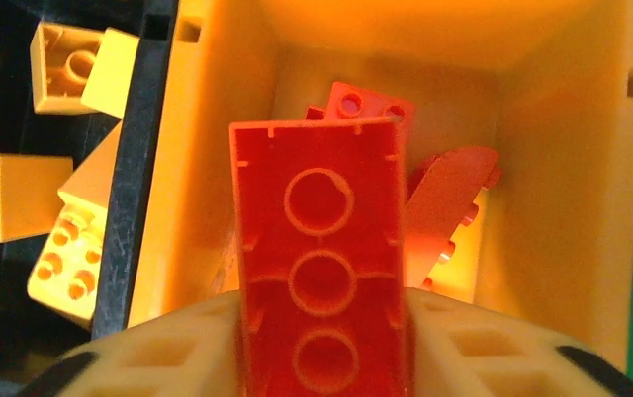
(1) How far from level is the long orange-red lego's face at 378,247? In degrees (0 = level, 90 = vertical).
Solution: 8°
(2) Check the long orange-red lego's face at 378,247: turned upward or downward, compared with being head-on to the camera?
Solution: downward
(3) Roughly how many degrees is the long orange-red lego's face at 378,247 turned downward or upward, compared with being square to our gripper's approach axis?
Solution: 22° upward
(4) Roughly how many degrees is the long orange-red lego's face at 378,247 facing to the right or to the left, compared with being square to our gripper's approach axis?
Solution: 1° to the right
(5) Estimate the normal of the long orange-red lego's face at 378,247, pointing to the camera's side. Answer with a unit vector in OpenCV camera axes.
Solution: x=0.02, y=0.15, z=-0.99
